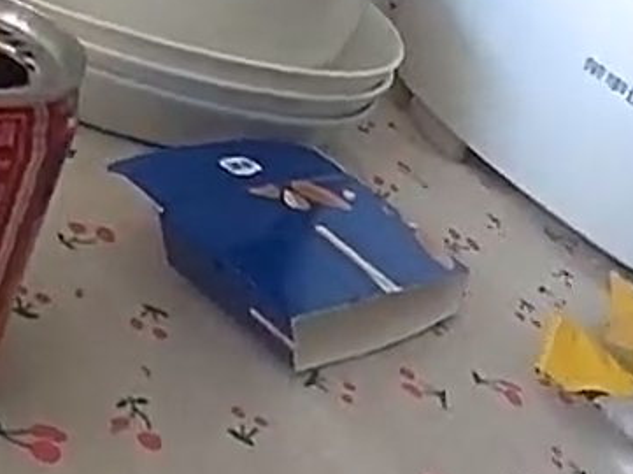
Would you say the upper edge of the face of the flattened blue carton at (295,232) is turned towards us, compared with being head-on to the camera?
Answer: No.
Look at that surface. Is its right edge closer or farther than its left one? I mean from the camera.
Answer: Farther.
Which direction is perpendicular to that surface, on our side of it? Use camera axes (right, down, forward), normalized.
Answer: x=0.40, y=-0.80, z=-0.44
